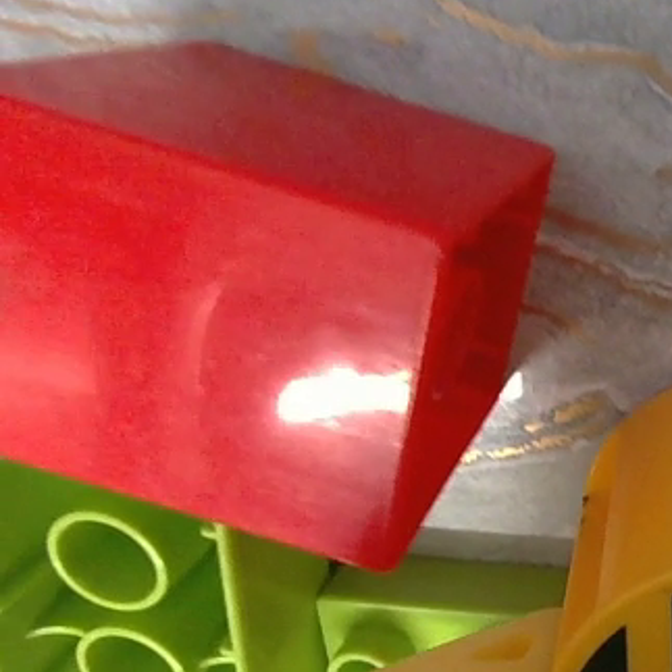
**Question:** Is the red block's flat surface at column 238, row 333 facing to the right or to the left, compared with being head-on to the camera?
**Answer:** Left.

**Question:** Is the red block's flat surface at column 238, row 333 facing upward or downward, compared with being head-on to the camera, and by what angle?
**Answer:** 27° down.

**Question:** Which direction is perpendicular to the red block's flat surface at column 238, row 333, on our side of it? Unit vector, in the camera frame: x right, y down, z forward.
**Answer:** x=-0.42, y=0.39, z=-0.82

